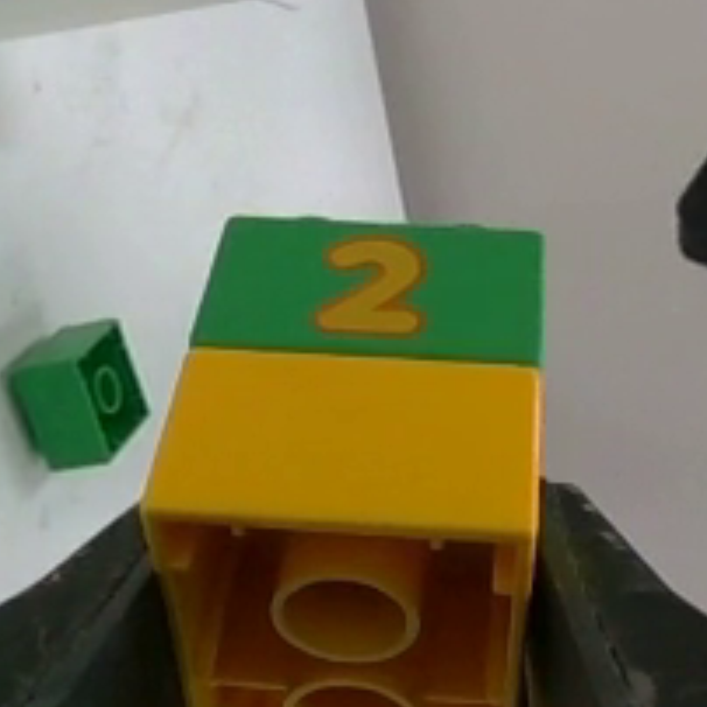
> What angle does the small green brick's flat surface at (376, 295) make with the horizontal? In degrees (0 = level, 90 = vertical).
72 deg
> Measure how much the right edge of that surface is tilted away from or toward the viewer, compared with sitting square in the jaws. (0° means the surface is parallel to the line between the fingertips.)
2 deg away from the viewer
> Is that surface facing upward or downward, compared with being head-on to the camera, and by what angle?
51 deg upward
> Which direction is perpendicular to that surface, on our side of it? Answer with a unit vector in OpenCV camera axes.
x=-0.01, y=-0.75, z=-0.66
